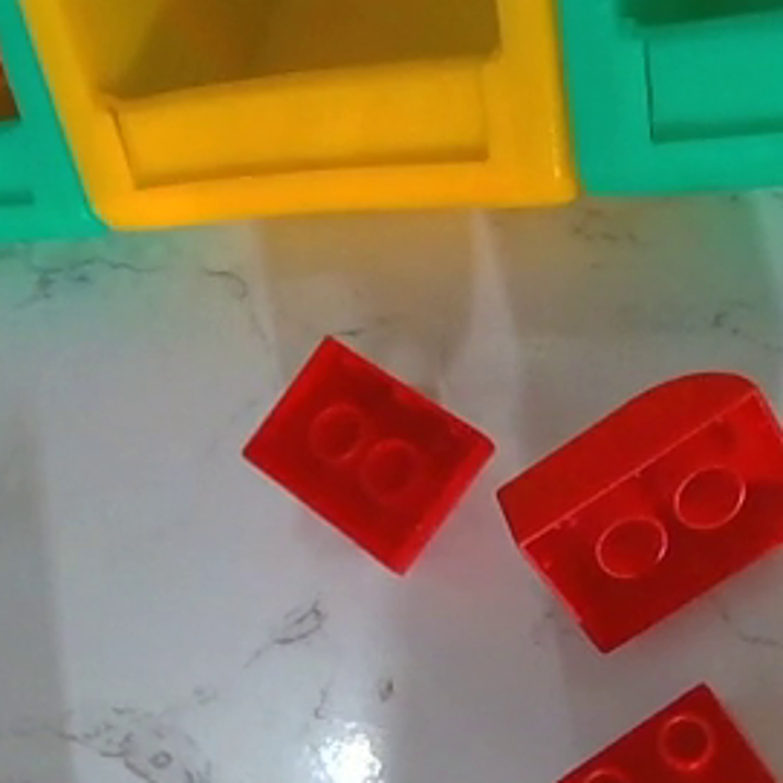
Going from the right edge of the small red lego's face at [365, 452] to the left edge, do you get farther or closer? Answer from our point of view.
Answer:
farther
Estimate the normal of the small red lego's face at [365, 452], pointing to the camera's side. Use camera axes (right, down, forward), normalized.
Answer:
x=-0.46, y=-0.39, z=-0.80
